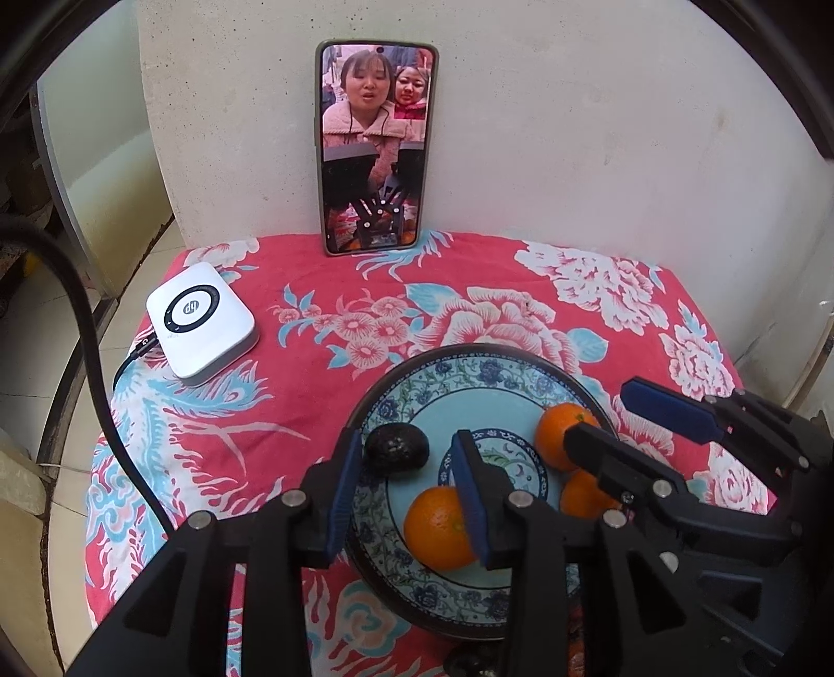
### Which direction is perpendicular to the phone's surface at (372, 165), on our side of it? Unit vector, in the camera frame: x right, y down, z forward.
x=0.31, y=0.70, z=-0.65

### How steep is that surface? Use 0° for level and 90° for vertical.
84°

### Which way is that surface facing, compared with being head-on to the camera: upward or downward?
downward

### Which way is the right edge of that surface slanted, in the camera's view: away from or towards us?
away from us

